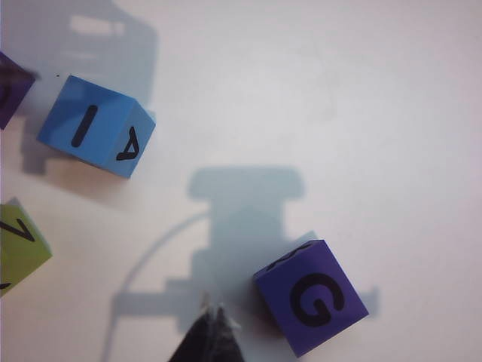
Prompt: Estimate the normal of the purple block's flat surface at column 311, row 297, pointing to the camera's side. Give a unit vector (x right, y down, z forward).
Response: x=-0.03, y=-0.19, z=-0.98

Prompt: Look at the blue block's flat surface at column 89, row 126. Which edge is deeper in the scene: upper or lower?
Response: Upper

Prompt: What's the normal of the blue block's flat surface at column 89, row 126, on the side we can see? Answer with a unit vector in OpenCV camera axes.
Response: x=-0.04, y=-0.15, z=-0.99

